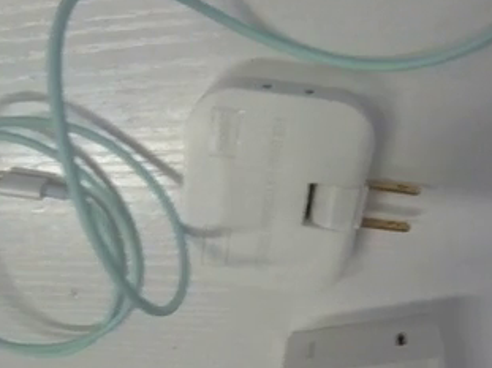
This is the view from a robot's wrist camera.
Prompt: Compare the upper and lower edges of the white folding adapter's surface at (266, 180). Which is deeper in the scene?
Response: Lower

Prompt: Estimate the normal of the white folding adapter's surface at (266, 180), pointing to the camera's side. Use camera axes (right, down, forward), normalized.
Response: x=-0.12, y=0.32, z=-0.94

